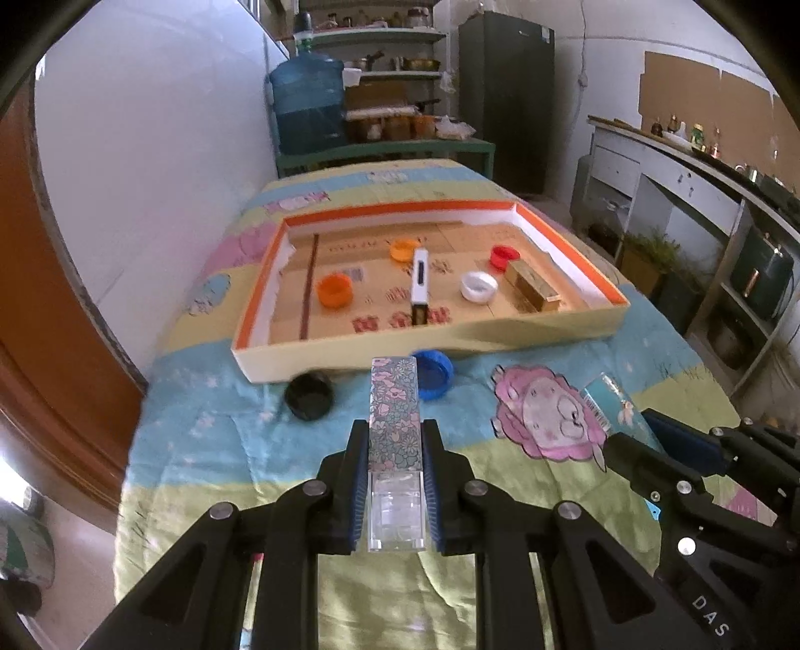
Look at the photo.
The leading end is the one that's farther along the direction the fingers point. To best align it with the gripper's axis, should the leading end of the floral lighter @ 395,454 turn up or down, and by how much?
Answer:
Turn it 42 deg down.
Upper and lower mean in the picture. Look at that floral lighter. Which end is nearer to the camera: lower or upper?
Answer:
Lower.
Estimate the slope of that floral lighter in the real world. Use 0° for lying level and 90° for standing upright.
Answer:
11 deg.
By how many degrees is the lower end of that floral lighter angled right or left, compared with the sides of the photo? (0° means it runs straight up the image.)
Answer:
1 deg right.
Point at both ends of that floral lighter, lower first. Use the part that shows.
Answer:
397,551 and 393,356
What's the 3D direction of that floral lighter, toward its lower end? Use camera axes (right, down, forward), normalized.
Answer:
(0.02, 0.79, -0.61)
